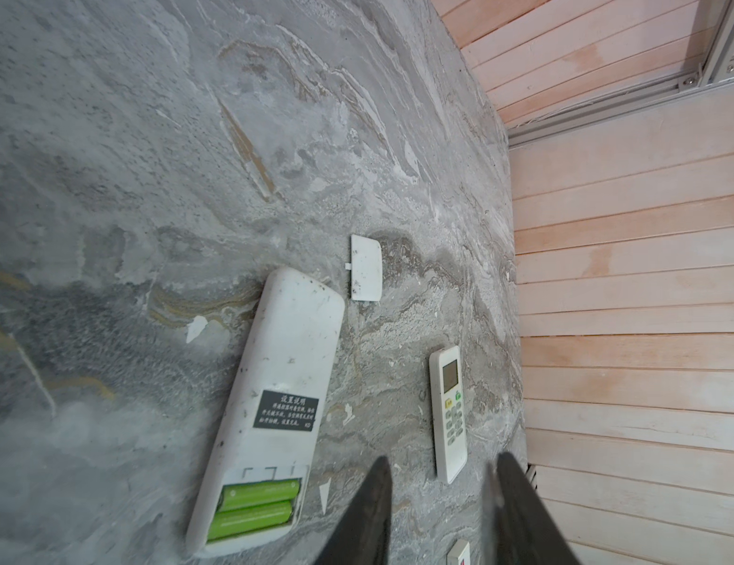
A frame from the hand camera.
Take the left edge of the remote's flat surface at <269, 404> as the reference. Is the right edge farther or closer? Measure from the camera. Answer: farther
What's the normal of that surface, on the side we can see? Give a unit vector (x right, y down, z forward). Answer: (0.75, -0.05, -0.66)
